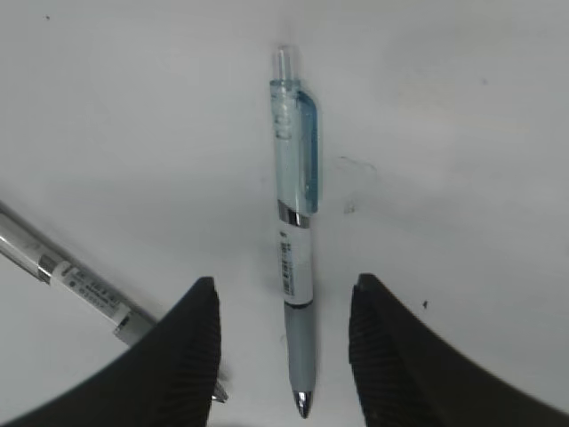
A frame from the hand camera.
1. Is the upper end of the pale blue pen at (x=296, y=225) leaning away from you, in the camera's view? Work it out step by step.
Ends: upper (x=289, y=46); lower (x=303, y=417)
Axis, lower to upper (right, down, forward): x=-0.04, y=-0.95, z=-0.30
Result: no
